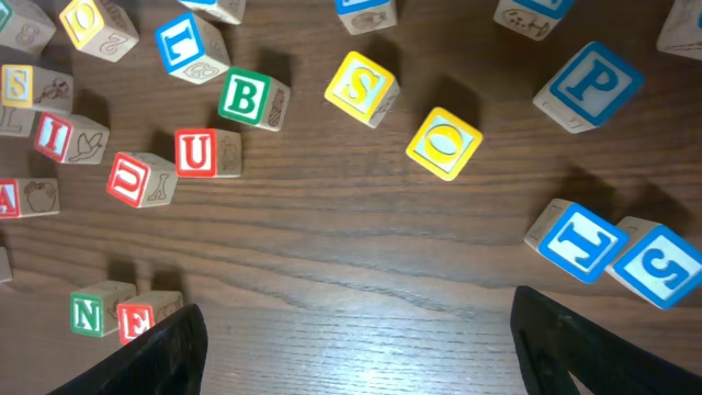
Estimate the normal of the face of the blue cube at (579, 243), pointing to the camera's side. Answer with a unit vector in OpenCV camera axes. (-0.25, 0.07, -0.97)
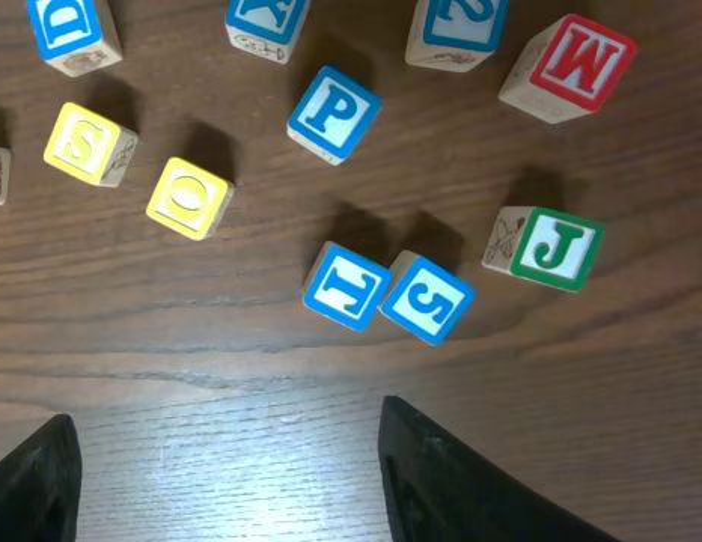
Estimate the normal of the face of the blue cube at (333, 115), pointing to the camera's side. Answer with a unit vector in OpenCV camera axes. (0.12, 0.13, -0.98)
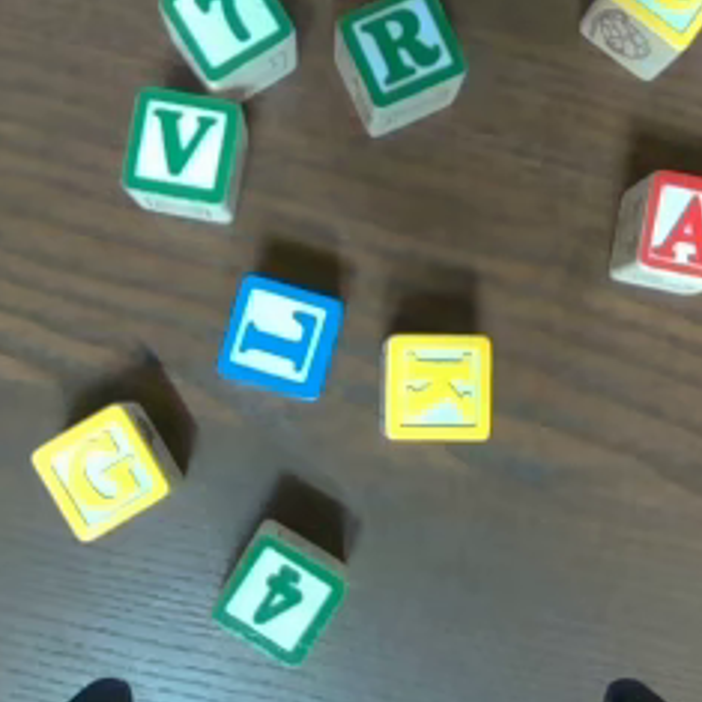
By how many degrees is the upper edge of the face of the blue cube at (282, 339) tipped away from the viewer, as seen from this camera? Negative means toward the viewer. 4
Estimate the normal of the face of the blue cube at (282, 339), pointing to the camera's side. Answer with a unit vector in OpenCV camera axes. (0.02, -0.05, -1.00)
